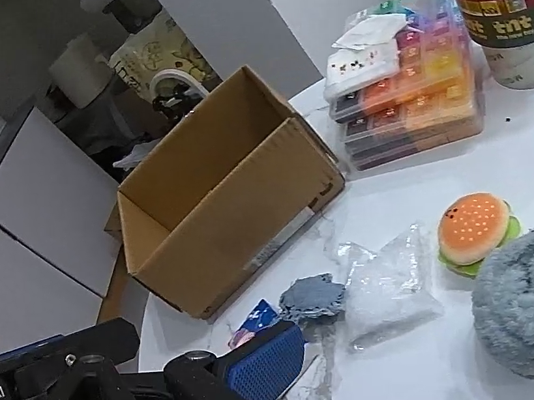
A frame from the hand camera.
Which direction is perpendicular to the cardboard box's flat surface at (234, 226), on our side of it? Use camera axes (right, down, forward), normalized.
[0.28, 0.43, -0.86]
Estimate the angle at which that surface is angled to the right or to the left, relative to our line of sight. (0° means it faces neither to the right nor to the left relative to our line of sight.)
Right by 15°
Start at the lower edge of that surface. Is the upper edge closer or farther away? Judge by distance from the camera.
Closer
